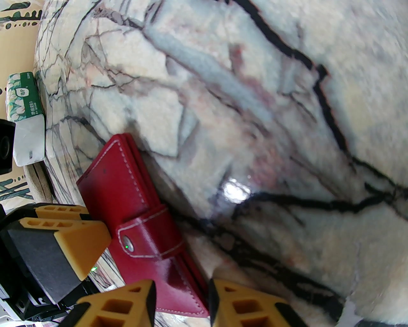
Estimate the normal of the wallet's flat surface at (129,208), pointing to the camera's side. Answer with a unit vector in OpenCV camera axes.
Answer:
(-0.57, 0.22, -0.79)
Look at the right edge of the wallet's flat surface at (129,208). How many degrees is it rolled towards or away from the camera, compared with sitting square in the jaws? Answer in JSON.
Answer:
{"direction": "towards", "degrees": 39}
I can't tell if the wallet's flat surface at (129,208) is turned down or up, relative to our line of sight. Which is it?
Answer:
Down.
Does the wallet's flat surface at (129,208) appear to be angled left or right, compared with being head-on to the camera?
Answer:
Left.
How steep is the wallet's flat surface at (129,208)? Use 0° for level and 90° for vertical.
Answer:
2 degrees.
